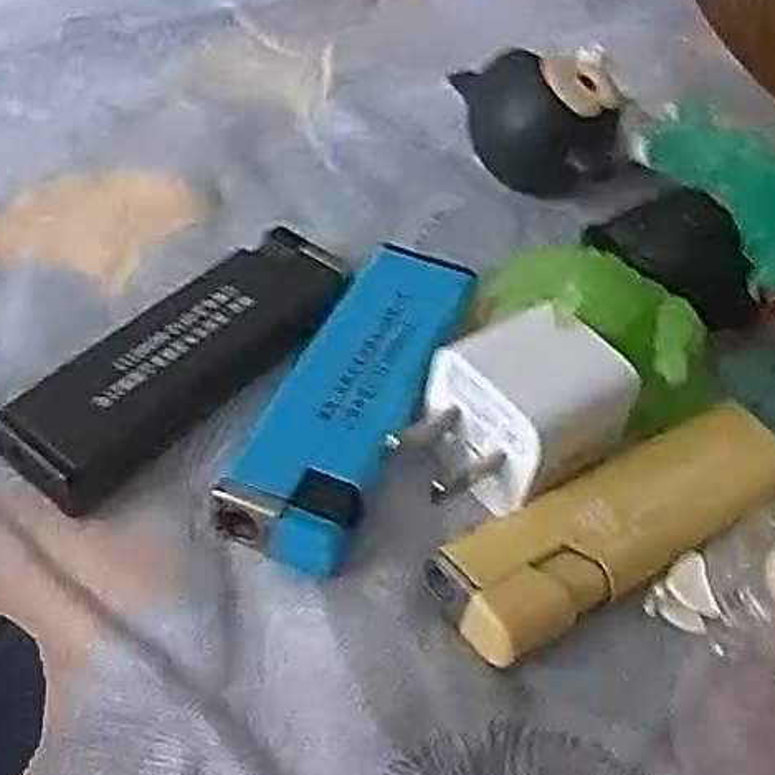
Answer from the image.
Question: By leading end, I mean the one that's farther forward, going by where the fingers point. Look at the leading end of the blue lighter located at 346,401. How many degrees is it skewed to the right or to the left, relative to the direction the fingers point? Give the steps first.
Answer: Ends: upper 435,248; lower 259,555
Axis, lower to upper (right, down, forward): [0.34, -0.63, 0.70]
Fingers: [0.02, -0.30, 0.95]
Result: 21° right

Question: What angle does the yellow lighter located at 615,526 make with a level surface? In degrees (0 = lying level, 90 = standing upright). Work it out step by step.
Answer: Ends: right 774,420; left 453,627
Axis, left to right (right, down, forward): [0.81, -0.36, 0.46]
Up: [0.13, -0.70, -0.70]
Result: 2°

